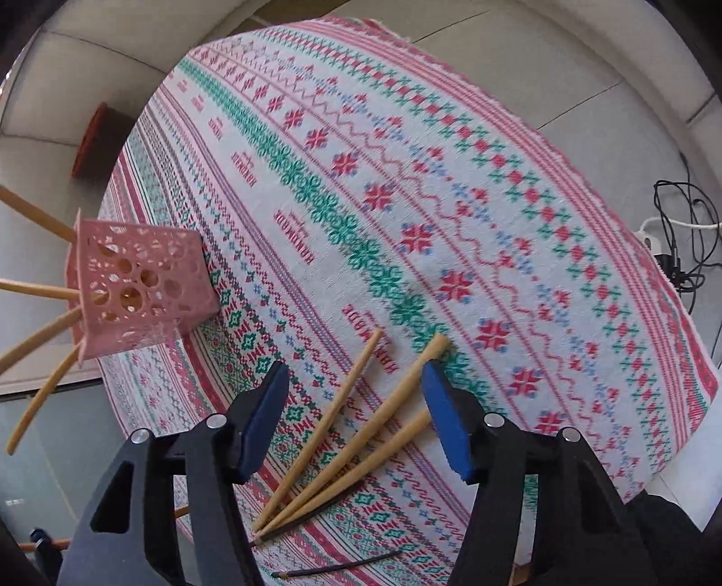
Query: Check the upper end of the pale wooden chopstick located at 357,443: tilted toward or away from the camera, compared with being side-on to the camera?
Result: Toward the camera.
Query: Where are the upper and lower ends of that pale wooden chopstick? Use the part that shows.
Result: 444,335 and 259,536
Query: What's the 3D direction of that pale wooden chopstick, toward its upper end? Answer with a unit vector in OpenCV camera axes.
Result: x=0.52, y=-0.83, z=-0.19
